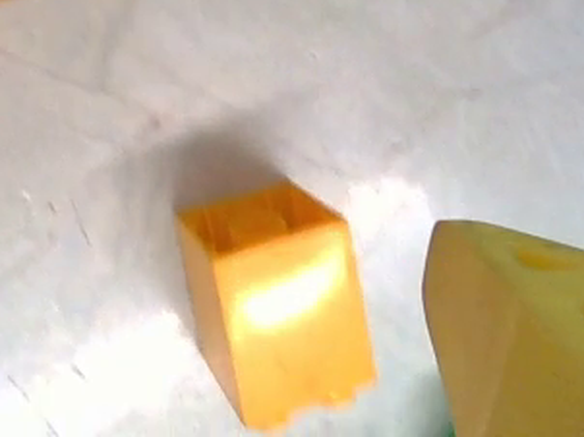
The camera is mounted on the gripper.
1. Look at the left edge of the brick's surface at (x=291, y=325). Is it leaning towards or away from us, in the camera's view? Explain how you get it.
Normal (right, down, forward): x=0.39, y=0.31, z=-0.87
Result: Towards
